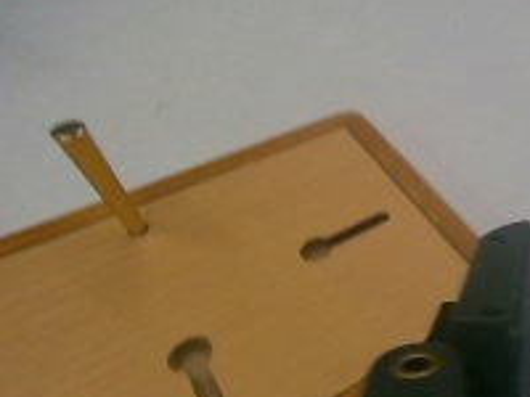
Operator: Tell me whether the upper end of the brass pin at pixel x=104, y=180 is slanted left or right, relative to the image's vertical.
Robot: left
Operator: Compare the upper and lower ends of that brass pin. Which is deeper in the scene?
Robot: the lower end
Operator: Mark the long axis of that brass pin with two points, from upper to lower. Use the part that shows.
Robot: x=63, y=123 and x=141, y=234
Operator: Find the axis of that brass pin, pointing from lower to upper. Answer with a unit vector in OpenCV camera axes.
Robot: (-0.18, -0.60, -0.78)
